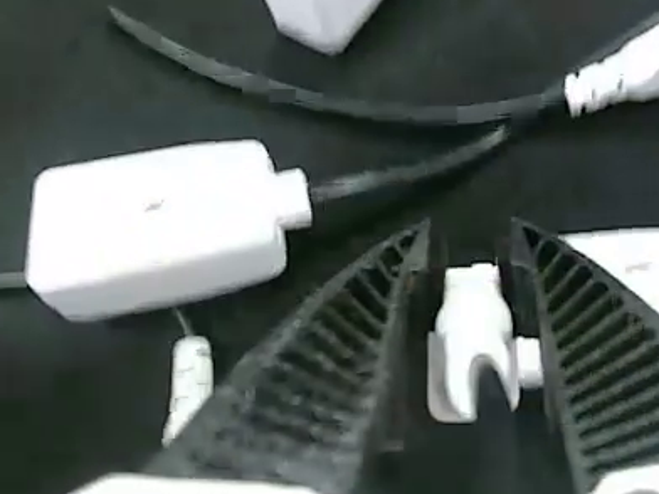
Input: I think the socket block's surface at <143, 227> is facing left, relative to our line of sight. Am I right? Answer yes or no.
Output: yes
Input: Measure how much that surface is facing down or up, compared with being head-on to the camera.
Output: 16 degrees up
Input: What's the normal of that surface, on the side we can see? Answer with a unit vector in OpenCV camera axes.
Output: (-0.09, -0.23, -0.97)
